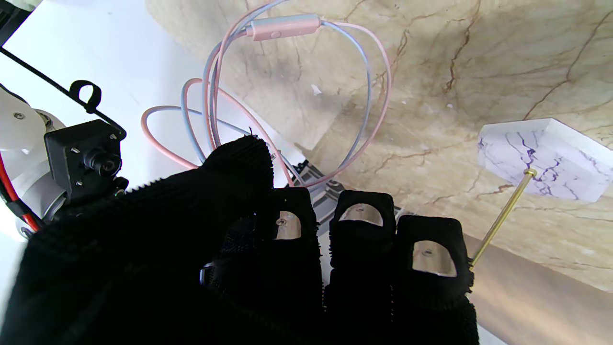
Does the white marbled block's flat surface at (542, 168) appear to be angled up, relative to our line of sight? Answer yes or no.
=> no
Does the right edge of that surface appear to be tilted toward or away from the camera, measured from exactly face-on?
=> toward
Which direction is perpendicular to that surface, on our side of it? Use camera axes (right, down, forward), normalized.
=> x=-0.60, y=0.78, z=-0.15
